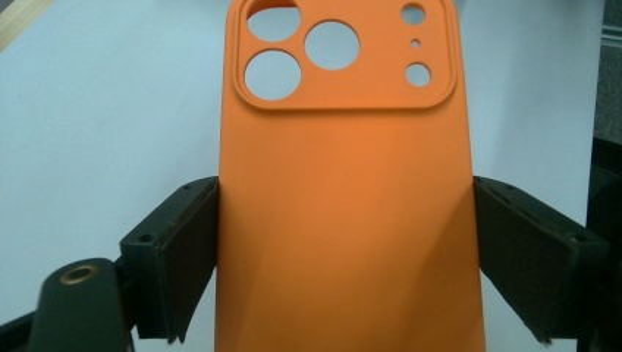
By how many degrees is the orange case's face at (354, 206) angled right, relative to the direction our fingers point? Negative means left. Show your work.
Normal (right, down, forward): (0.00, -0.13, -0.99)
Fingers: (0.00, -0.30, 0.95)
Result: 0
